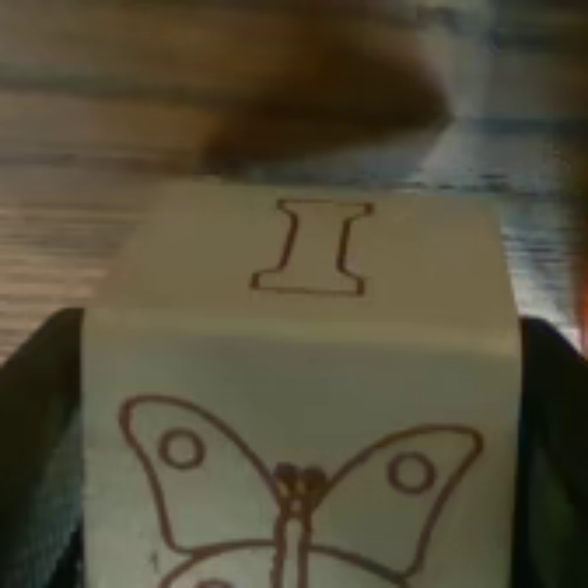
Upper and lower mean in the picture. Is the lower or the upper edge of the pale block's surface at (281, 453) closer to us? upper
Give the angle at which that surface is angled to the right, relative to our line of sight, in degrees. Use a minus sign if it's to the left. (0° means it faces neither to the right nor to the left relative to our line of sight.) -4
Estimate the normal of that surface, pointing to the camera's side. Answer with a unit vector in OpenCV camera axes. x=-0.05, y=0.47, z=-0.88
